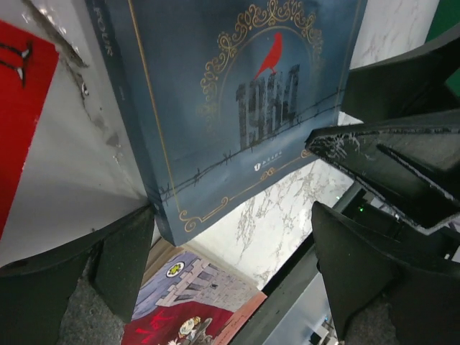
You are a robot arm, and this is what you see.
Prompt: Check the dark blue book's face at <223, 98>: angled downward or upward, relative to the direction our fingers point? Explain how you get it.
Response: Normal (right, down, forward): (0.63, 0.45, -0.63)
Fingers: (0.01, -0.77, 0.64)
Result: Upward

